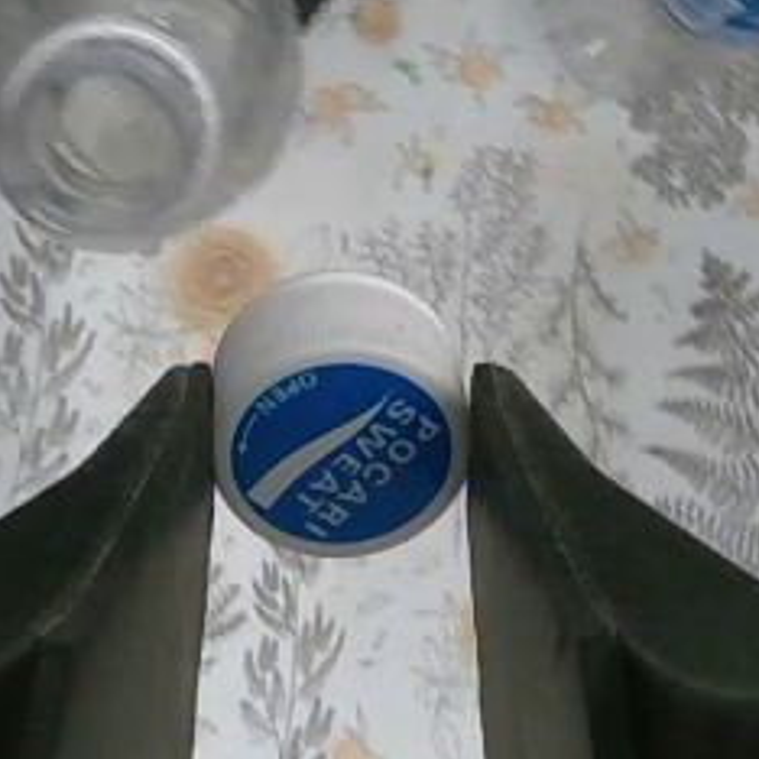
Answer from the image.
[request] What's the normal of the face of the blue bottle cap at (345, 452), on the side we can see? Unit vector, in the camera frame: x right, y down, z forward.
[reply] (0.03, 0.51, -0.86)
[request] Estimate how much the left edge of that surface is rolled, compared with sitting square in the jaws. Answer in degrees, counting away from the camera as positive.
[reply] -1
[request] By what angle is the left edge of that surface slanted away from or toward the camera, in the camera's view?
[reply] 0 deg.
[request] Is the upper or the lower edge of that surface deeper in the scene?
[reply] Lower.
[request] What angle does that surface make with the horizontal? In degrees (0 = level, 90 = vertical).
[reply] 30 deg.
